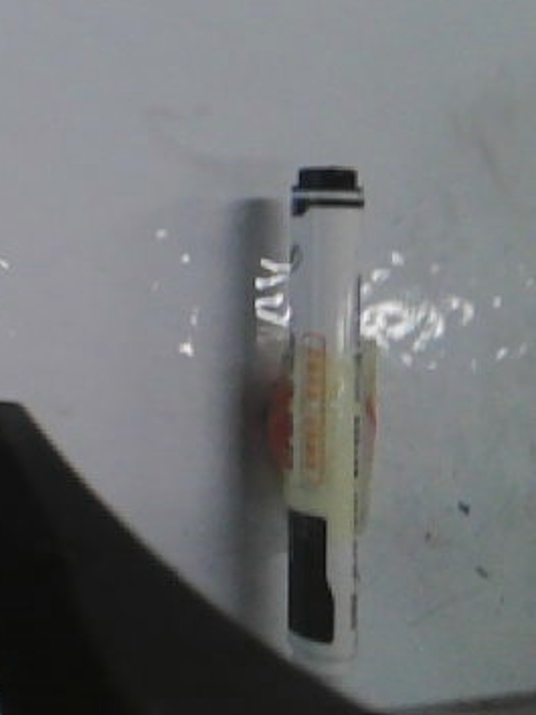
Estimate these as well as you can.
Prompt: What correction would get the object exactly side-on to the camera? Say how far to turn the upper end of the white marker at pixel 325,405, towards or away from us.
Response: Turn it away from us by 6°.

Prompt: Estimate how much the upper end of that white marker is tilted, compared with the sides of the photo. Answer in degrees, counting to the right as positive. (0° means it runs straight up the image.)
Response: 1

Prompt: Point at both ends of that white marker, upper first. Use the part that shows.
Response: 329,168 and 320,662

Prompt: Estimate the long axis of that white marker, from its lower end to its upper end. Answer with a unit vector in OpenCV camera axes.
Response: x=0.05, y=-1.00, z=-0.07

